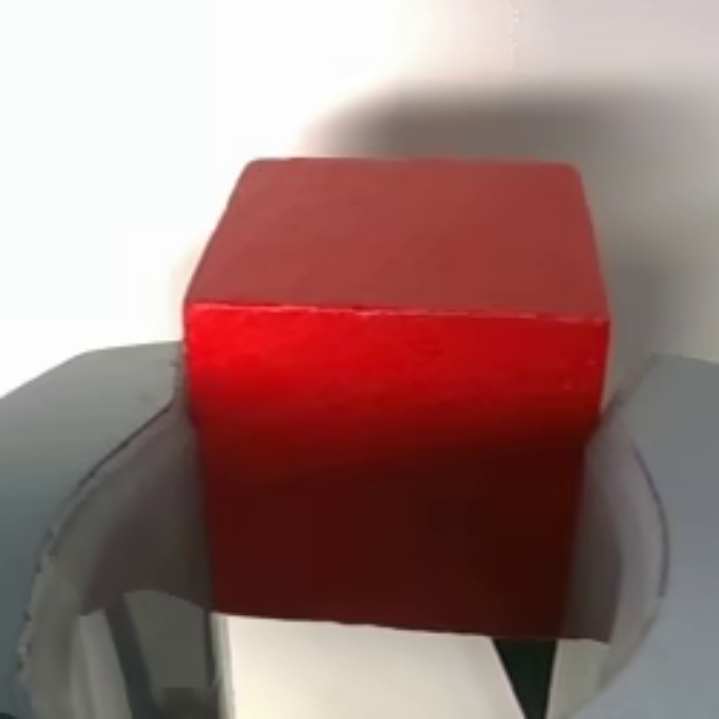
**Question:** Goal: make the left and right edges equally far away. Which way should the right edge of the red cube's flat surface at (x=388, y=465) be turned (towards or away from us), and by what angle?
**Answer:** Turn it 5 degrees away from us

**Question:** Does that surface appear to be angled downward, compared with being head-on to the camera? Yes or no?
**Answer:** Yes

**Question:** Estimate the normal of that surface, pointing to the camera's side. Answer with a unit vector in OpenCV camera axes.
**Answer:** [-0.09, 0.46, -0.88]

